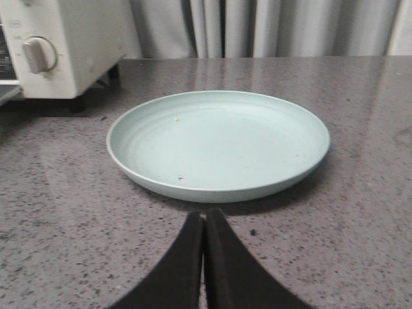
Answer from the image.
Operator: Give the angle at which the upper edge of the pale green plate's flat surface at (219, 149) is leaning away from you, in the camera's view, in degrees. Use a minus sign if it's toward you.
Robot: 59
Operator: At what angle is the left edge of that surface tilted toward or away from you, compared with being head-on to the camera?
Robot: 0°.
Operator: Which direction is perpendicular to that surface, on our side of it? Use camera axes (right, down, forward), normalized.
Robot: (-0.02, -0.85, -0.53)
